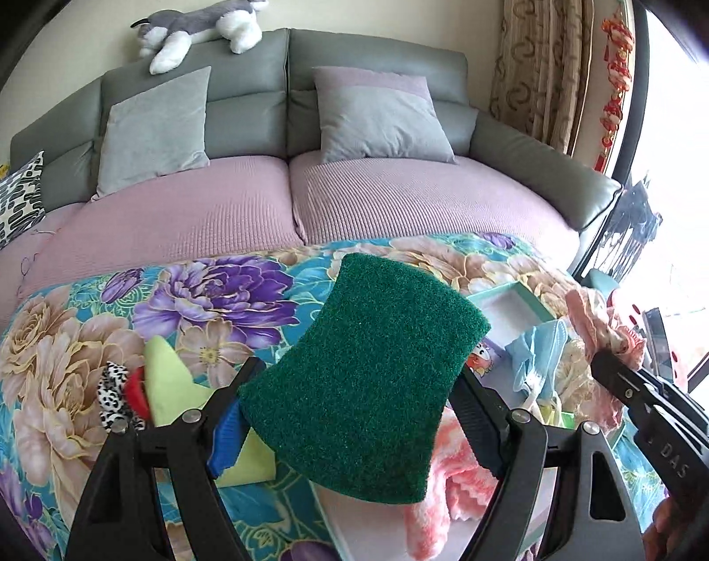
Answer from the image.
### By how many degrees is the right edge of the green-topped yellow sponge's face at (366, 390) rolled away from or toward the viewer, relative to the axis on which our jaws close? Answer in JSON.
{"direction": "toward", "degrees": 5}

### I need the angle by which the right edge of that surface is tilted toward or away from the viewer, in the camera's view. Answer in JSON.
{"direction": "toward", "degrees": 1}

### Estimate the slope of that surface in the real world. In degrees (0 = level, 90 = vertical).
14°

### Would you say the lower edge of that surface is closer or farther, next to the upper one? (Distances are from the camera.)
closer

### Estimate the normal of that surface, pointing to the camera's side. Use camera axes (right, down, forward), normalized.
(-0.06, -0.59, -0.80)

